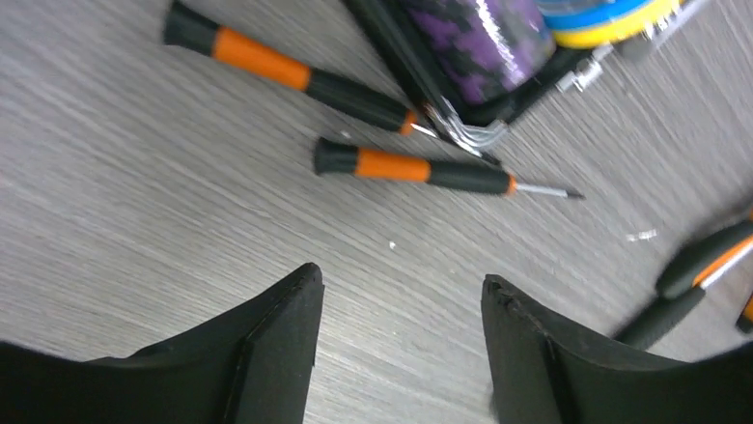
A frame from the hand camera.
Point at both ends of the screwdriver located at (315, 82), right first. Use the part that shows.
(438, 134) and (165, 19)
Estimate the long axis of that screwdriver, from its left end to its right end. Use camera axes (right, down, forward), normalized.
[0.90, 0.28, 0.34]
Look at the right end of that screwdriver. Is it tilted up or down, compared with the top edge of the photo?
down
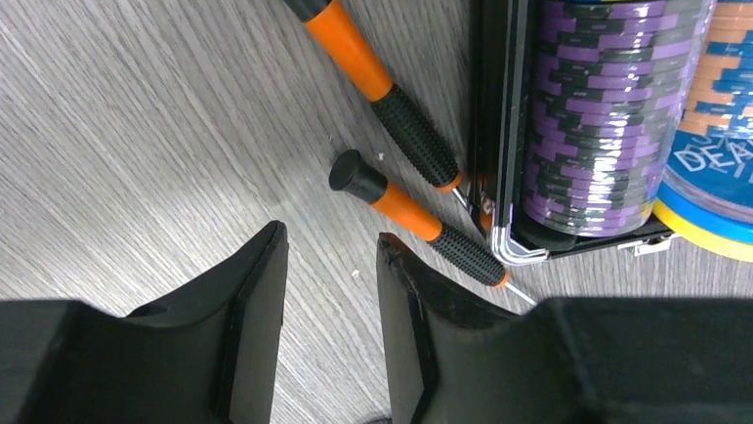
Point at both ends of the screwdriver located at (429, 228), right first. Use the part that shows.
(535, 303) and (335, 161)
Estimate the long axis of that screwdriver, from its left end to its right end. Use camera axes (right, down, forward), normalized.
[0.71, 0.48, 0.52]
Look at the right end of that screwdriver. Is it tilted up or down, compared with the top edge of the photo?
down
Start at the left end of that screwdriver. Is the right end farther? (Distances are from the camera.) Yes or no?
yes
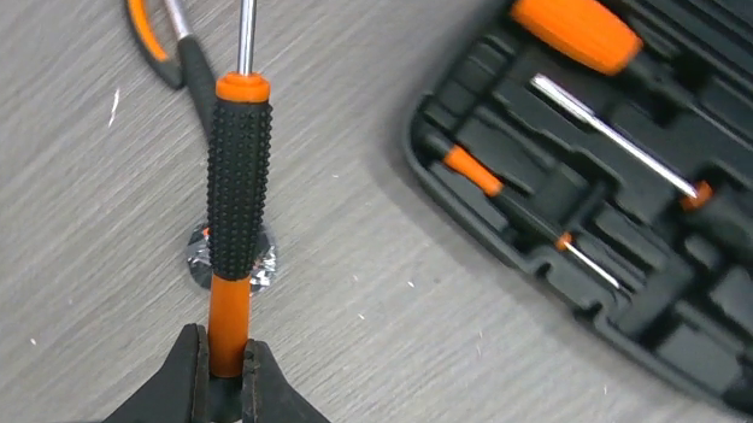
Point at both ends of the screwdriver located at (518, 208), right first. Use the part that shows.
(619, 289) and (427, 135)
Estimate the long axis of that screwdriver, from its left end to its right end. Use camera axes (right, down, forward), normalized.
[0.77, 0.64, 0.03]
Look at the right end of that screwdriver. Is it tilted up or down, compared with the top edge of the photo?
down
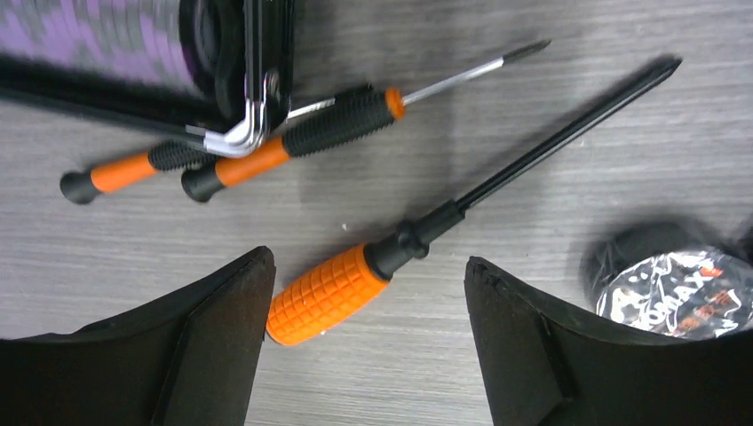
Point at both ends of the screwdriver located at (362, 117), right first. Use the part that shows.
(550, 42) and (184, 190)
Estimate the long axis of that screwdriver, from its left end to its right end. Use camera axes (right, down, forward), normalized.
[0.92, -0.31, -0.24]
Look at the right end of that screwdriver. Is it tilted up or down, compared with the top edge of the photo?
up
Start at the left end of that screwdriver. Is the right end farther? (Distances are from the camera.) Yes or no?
no
